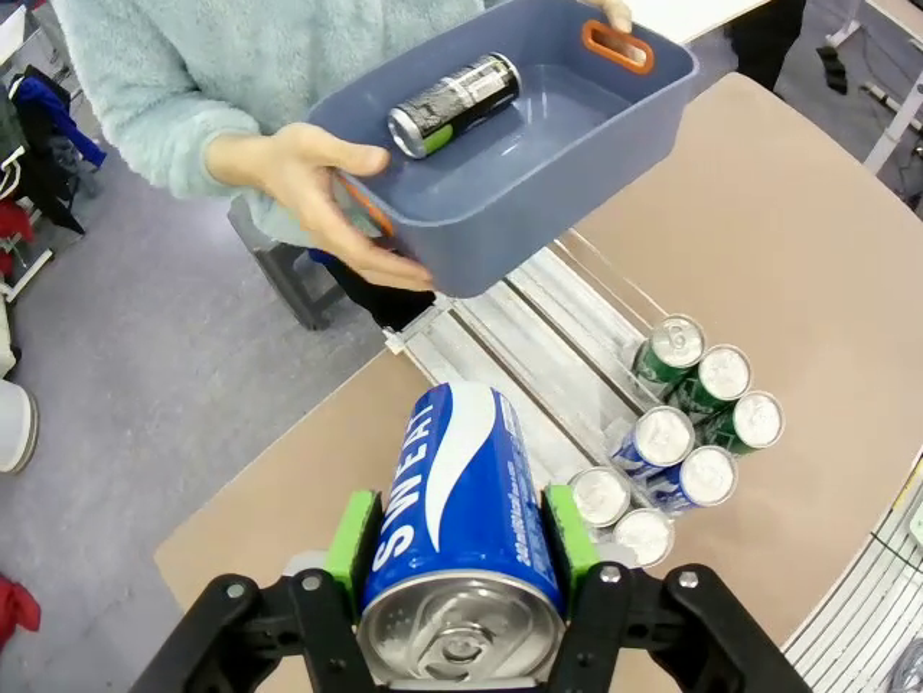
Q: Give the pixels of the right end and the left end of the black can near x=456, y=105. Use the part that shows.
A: x=516, y=69 and x=397, y=144
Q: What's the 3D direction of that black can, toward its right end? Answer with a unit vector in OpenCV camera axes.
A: (0.78, -0.62, 0.08)
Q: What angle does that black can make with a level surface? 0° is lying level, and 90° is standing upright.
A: 2°
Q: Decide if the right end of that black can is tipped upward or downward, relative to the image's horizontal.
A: upward
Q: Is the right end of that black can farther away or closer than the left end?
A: farther away
